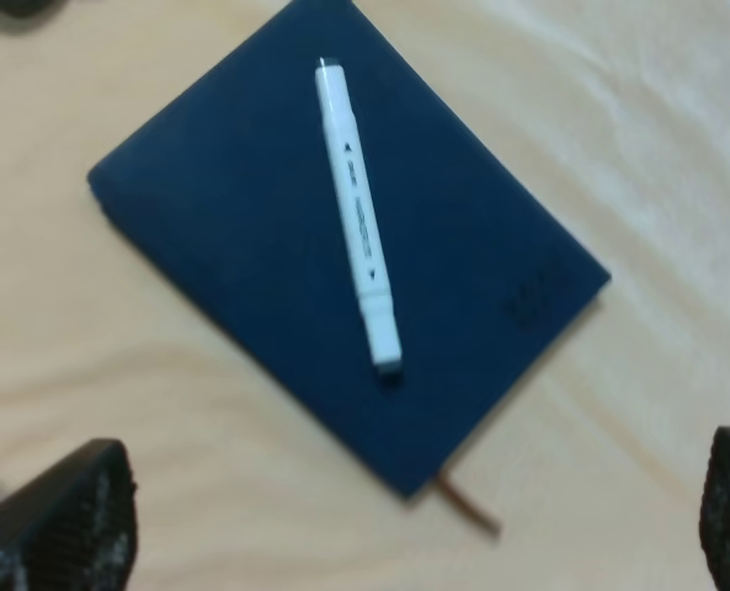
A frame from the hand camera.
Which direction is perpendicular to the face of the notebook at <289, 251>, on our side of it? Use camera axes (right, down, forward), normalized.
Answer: [0.15, -0.11, -0.98]
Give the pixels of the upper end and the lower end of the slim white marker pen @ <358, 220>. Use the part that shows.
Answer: <325, 57> and <389, 374>
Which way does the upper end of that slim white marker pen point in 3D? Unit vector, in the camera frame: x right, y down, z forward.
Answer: [-0.20, -0.98, 0.10]
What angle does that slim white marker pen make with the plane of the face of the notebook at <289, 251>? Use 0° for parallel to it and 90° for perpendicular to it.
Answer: 1°
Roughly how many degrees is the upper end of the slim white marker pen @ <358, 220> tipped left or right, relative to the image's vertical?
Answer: left by 12°
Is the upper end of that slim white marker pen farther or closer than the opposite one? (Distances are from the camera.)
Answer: farther
